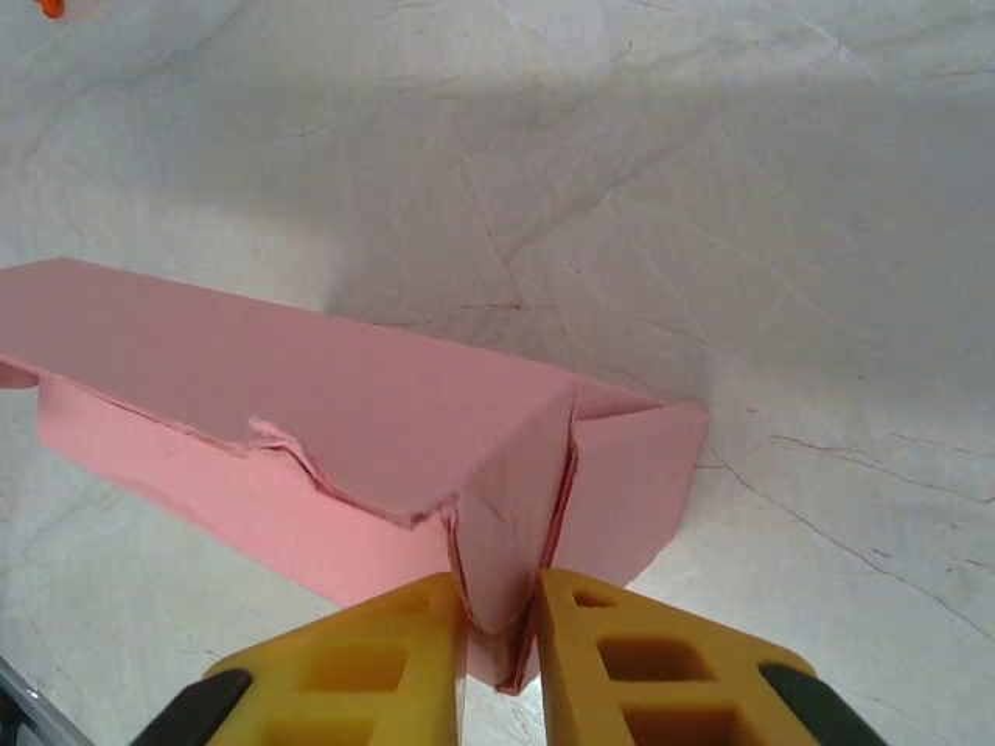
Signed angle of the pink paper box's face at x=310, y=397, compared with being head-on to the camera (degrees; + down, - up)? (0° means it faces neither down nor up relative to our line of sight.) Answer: -62
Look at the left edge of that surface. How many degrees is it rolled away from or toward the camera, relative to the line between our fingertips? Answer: 3 deg away
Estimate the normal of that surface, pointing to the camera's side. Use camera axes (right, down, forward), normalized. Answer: x=-0.06, y=-0.88, z=-0.46
